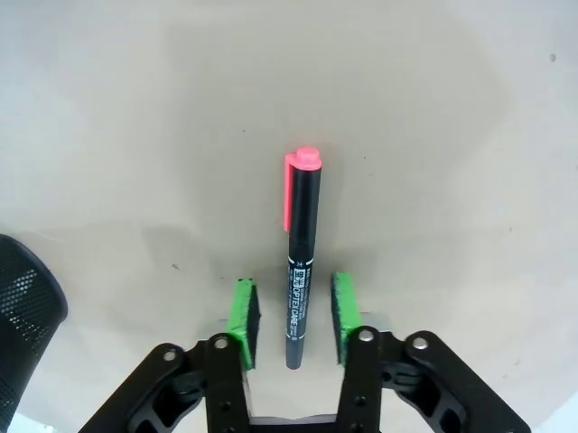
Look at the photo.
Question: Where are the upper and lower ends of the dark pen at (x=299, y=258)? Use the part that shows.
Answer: (x=304, y=147) and (x=294, y=369)

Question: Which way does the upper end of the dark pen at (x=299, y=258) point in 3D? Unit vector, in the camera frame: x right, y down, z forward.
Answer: x=0.02, y=-0.86, z=-0.51

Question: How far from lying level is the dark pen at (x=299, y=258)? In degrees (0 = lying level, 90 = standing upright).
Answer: 1 degree

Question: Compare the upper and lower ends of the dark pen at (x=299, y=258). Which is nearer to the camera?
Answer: upper

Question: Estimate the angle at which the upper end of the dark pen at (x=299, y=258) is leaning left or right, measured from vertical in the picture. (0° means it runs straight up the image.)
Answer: right by 3 degrees

